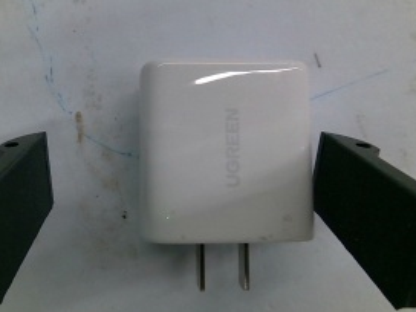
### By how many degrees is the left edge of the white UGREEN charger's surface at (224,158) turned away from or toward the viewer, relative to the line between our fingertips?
1° toward

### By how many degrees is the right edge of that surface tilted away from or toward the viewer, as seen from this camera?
14° away

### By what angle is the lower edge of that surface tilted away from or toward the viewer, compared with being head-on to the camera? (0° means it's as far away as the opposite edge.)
1° toward

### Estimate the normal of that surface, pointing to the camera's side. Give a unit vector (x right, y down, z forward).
(0.19, -0.02, -0.98)

